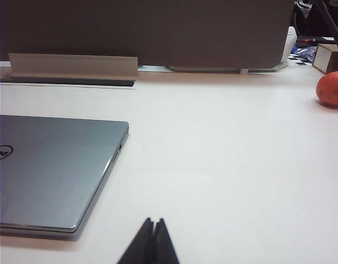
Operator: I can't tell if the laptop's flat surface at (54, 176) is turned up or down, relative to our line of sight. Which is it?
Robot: up
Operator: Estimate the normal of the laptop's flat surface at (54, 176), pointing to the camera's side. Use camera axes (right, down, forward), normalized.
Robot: [0.00, -0.86, -0.51]
